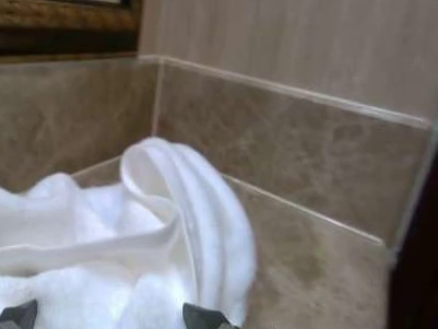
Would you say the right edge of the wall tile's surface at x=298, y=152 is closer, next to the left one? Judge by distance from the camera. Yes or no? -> yes
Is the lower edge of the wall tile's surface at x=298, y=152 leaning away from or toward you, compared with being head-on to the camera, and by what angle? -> 5 degrees away from me
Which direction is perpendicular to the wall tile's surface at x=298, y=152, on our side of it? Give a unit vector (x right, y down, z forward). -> [-0.34, 0.11, -0.94]
